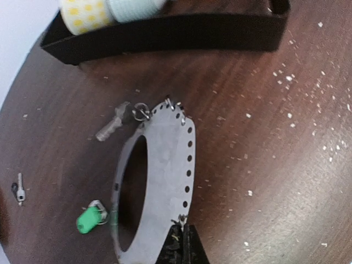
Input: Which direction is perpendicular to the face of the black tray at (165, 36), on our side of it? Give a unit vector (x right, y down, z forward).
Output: x=-0.13, y=0.98, z=-0.14
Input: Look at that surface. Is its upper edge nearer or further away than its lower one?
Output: Nearer.
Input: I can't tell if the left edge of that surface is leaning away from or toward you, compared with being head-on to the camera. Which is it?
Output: Away from me.
